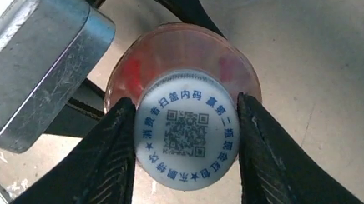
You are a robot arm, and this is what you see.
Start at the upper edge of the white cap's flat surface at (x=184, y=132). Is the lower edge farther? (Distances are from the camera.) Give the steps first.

Normal (right, down, forward): x=0.01, y=0.21, z=-0.98
Result: yes

